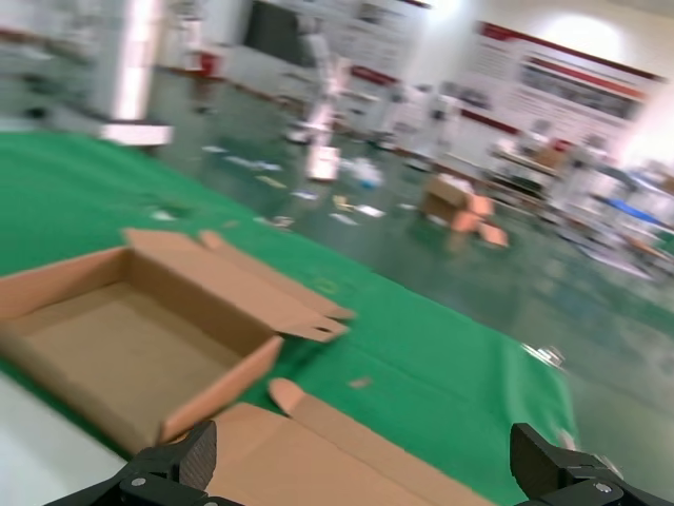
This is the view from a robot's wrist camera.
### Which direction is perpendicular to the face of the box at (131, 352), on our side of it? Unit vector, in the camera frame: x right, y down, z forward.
x=0.34, y=-0.87, z=-0.36

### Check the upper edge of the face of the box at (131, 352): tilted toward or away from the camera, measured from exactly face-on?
Away from the camera

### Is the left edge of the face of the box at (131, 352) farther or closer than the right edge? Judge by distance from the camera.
Closer

